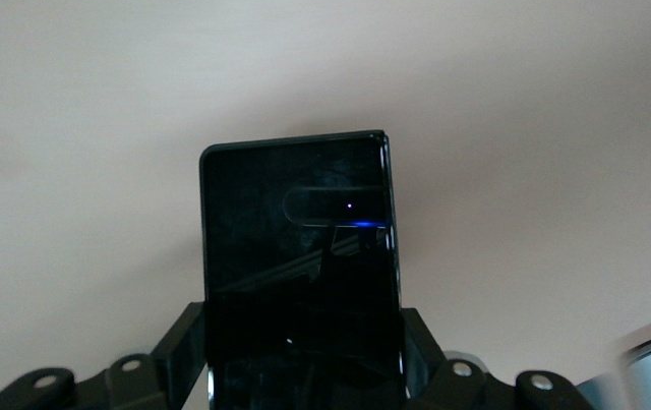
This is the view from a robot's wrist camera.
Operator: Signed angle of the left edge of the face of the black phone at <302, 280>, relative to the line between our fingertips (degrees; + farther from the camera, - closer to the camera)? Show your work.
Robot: Normal (right, down, forward): (-0.09, 0.02, -1.00)
Line between the fingertips: (1.00, -0.02, -0.01)
Result: 5
